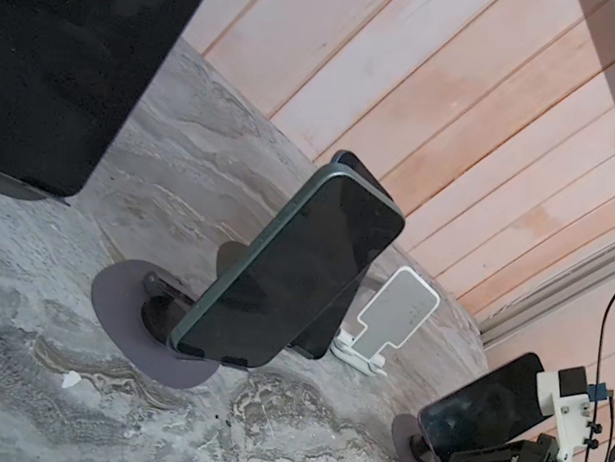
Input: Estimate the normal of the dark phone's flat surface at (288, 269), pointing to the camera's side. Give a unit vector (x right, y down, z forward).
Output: x=0.35, y=0.70, z=-0.62
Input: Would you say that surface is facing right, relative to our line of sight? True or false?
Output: True.
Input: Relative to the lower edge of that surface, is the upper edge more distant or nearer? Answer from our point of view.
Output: Nearer.
